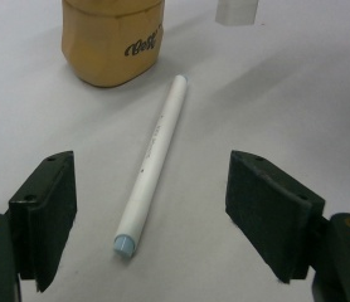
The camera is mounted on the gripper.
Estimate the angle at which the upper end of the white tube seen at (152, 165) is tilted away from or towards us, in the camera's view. 38 degrees away from us
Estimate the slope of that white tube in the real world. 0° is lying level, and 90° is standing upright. 0 degrees
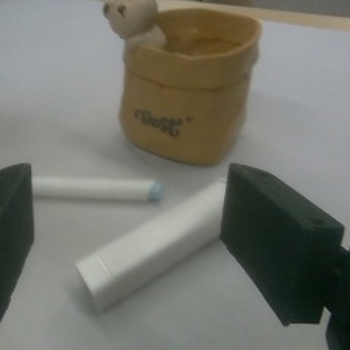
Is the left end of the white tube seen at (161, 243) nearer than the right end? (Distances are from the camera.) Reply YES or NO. YES
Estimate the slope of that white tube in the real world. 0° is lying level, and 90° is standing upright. 5 degrees
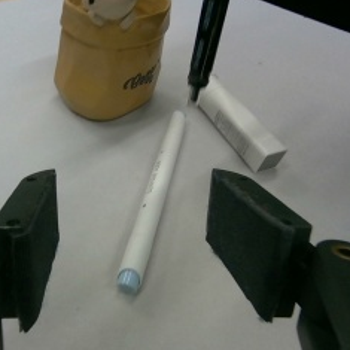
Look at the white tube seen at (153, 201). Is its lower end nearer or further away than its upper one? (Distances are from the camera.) nearer
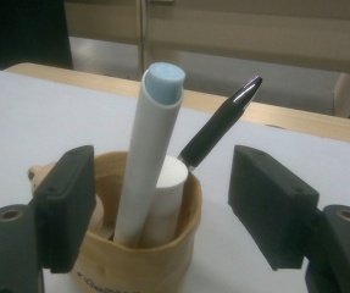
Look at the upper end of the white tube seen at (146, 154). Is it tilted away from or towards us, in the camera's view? towards us
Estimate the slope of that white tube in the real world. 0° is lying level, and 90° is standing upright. 78 degrees
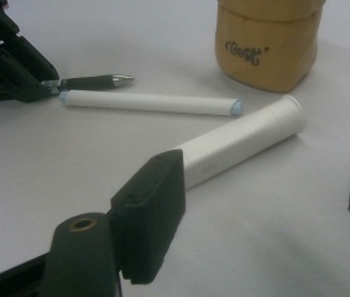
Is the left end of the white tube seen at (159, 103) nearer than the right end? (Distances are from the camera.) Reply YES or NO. NO
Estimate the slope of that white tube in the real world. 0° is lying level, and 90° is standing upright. 1 degree
